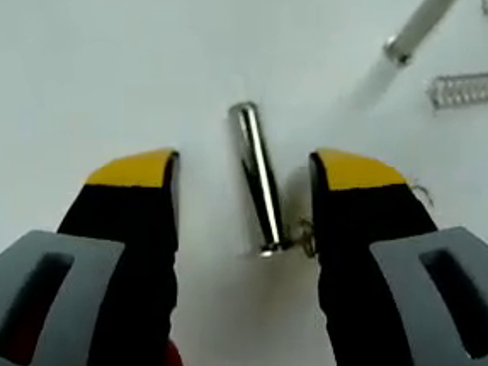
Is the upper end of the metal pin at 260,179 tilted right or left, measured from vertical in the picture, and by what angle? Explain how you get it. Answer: Ends: upper 242,102; lower 278,254
Result: Left by 13°.
